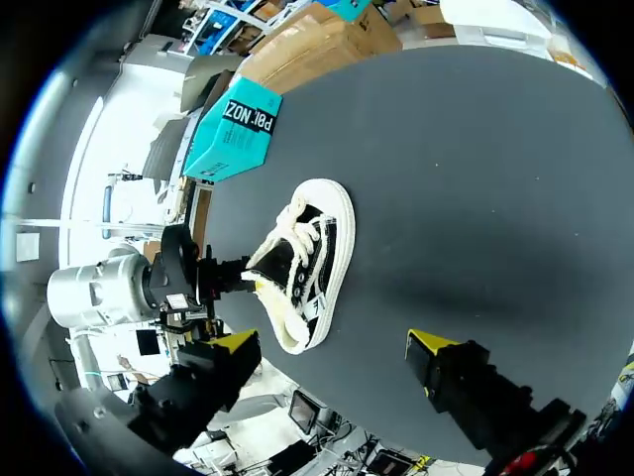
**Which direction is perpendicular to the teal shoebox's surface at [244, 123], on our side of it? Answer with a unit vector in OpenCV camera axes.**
[0.74, 0.10, -0.66]

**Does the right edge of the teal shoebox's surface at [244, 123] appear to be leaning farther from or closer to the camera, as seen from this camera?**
Farther from the camera

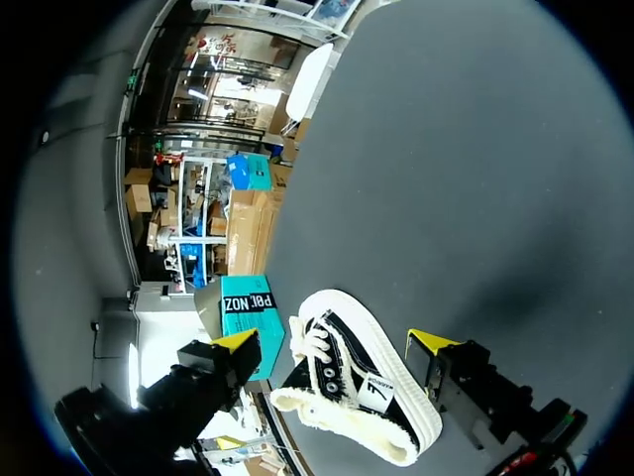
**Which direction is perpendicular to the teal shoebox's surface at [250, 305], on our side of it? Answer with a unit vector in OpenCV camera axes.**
[0.34, -0.82, -0.46]

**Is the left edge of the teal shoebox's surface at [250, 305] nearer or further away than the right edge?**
Nearer

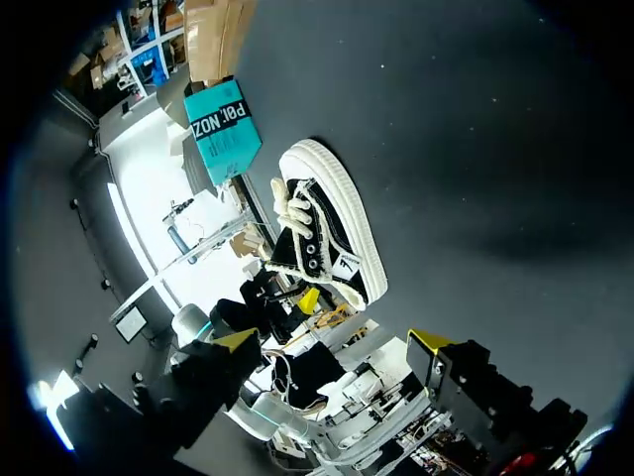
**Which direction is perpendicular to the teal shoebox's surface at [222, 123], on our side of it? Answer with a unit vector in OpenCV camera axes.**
[0.44, 0.10, -0.89]

